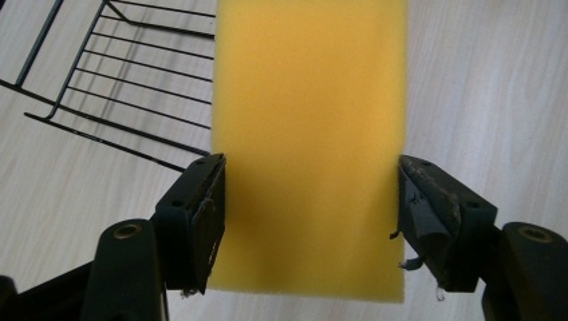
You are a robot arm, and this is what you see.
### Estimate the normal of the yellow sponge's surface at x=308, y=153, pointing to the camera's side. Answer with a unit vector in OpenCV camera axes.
[-0.08, -0.06, -1.00]

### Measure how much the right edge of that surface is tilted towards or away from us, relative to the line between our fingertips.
4° towards

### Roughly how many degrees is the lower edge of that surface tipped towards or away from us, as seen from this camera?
5° towards

